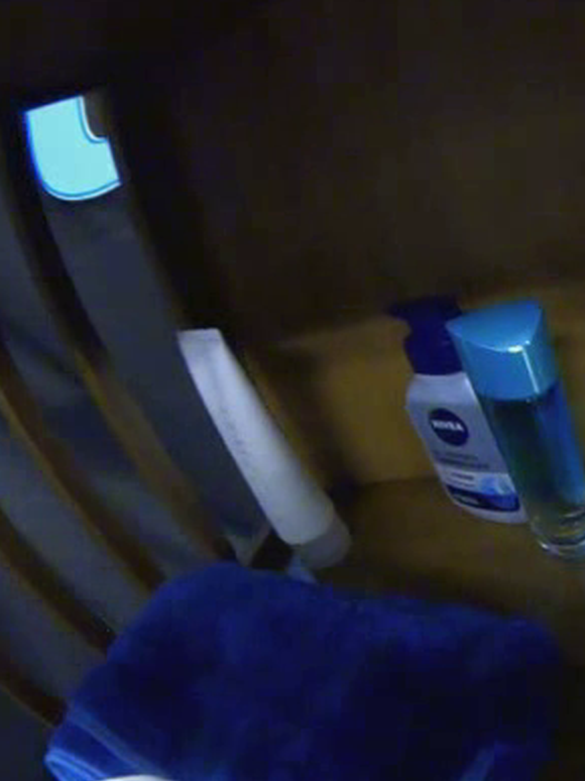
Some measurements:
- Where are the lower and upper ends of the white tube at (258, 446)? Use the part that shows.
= (336, 564) and (193, 324)
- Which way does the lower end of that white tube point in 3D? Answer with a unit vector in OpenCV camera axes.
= (0.44, 0.86, 0.25)
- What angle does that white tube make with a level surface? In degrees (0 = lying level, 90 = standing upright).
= 84°
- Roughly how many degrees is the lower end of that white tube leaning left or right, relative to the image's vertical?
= 31° right
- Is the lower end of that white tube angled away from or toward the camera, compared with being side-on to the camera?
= away
